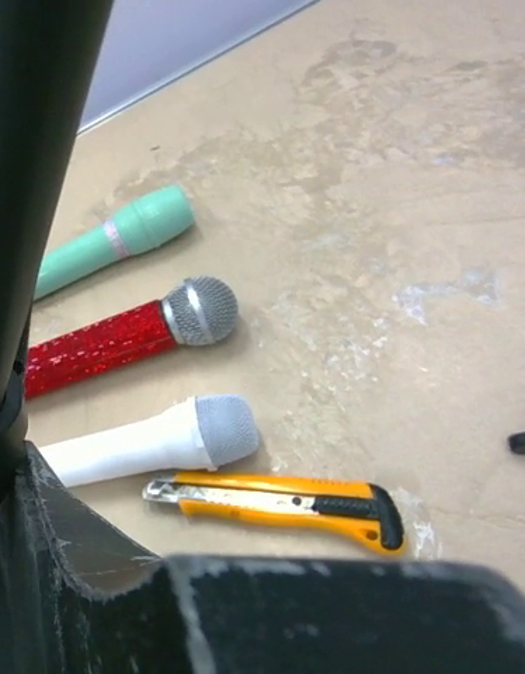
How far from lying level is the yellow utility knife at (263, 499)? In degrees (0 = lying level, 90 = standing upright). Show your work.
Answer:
Ends: left (143, 486); right (405, 515)
Axis, right to left (right, down, forward): (-0.98, 0.04, 0.19)
Up: (-0.13, -0.52, -0.84)
Result: 3 degrees.
